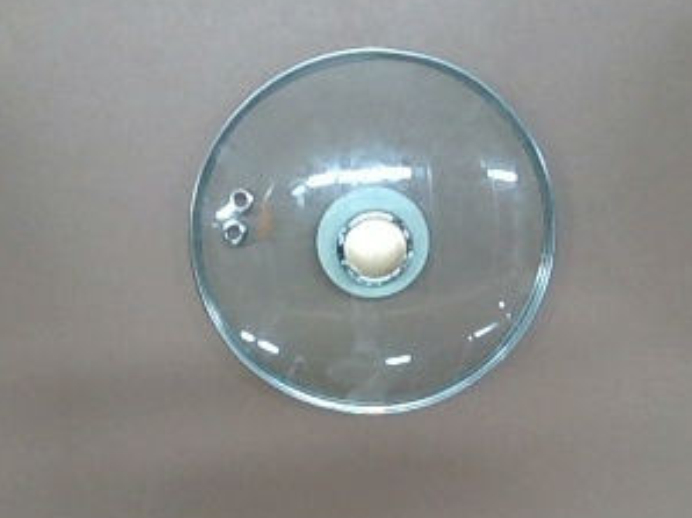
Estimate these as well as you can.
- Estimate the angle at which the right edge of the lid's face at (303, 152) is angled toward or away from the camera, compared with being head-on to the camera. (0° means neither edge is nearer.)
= 0°
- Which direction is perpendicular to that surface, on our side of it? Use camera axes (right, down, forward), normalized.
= (0.04, 0.12, -0.99)
